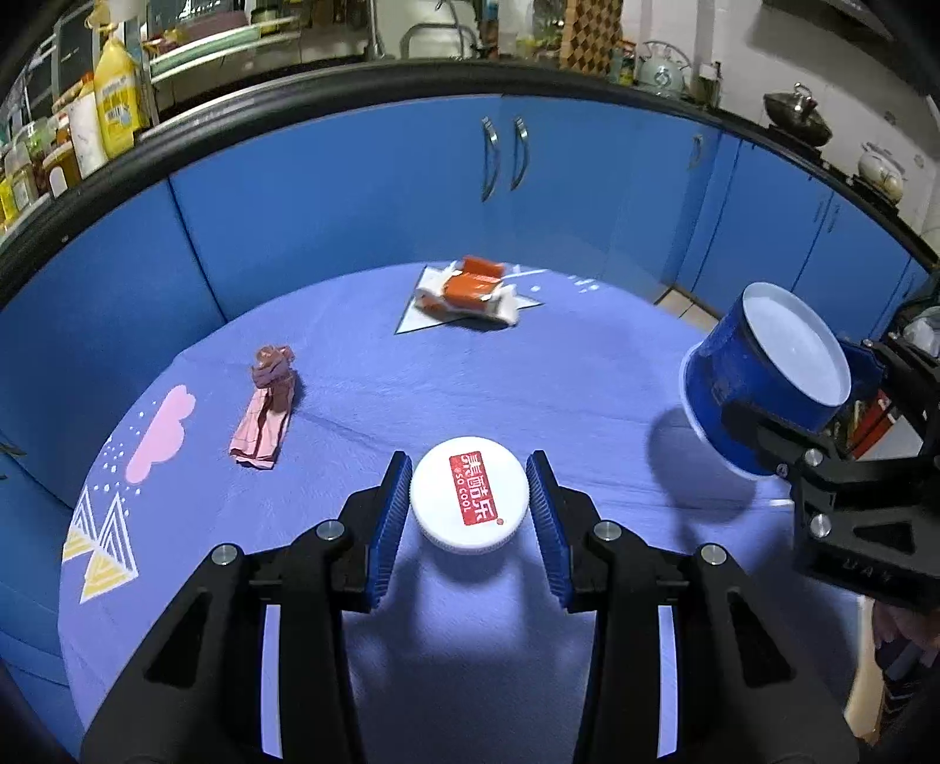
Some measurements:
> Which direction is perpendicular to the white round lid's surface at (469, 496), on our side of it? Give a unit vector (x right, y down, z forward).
[0.02, -0.53, -0.85]
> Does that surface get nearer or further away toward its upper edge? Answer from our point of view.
Further away.
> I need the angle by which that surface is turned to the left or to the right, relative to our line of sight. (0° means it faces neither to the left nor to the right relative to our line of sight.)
Right by 1°.
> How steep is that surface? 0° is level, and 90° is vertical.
9°.
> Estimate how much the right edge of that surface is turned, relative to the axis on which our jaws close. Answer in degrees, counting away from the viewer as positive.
0
